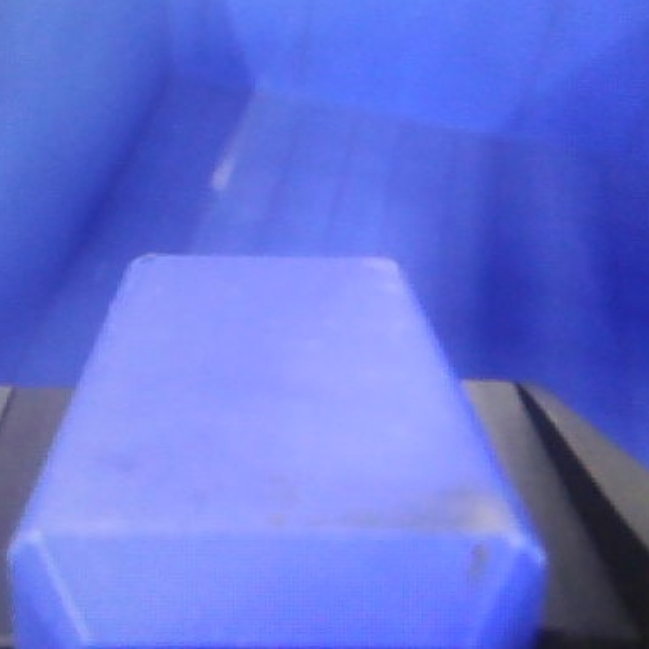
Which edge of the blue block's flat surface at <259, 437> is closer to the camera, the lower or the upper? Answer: Lower
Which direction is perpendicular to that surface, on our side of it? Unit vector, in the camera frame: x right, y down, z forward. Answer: x=0.01, y=-0.87, z=-0.50
